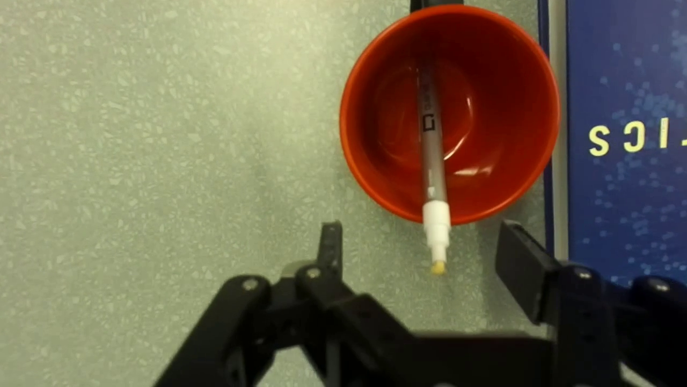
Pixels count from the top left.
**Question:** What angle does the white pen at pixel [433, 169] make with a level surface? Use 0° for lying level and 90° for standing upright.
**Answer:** 47°.

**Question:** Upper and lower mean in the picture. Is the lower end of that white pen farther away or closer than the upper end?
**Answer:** Closer.

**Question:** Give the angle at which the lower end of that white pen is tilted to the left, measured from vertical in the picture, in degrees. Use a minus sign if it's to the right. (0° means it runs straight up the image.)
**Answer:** -4

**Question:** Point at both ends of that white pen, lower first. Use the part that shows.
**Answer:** [440, 274] and [426, 61]

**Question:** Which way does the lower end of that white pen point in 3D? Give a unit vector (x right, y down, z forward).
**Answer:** x=-0.08, y=0.83, z=-0.56

